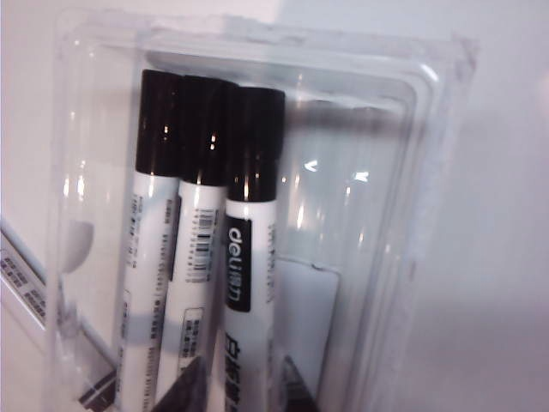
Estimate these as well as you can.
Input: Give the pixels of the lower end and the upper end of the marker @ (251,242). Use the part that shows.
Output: (246,411) and (255,87)
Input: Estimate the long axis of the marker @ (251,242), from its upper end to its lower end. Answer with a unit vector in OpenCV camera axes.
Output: (-0.03, 0.99, 0.10)
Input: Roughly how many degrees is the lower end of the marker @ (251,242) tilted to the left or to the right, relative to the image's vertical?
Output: to the left by 1 degree
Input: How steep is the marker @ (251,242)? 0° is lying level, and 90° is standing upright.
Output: 4 degrees
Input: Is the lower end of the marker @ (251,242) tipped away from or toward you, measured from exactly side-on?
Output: away from me
